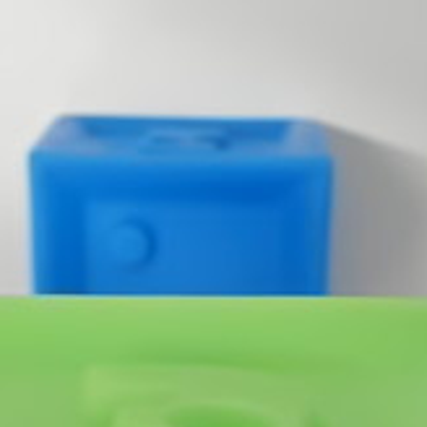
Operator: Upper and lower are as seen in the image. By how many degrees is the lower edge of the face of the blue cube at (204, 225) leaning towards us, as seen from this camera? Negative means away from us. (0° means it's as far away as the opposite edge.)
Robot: -13
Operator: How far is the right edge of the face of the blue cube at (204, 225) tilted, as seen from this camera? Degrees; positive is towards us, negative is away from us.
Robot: 2
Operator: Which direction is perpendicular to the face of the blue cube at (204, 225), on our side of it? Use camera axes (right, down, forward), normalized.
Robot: x=-0.03, y=0.22, z=-0.98
